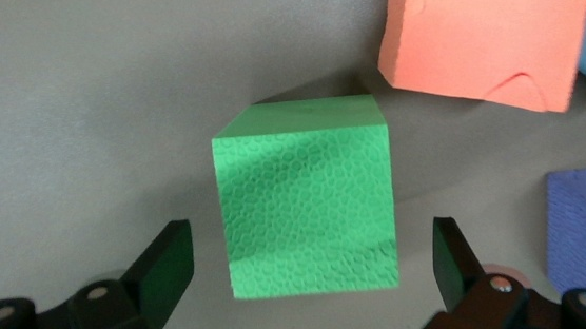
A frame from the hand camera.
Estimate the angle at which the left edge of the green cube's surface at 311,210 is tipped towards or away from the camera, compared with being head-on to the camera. Away by 3 deg.
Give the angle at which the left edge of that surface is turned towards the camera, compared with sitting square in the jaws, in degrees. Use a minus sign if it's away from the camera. 0
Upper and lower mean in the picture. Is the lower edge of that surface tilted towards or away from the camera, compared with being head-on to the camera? Away.
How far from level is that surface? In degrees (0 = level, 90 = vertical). 1 deg.
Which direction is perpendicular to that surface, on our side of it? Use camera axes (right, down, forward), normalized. [-0.10, 0.32, -0.94]
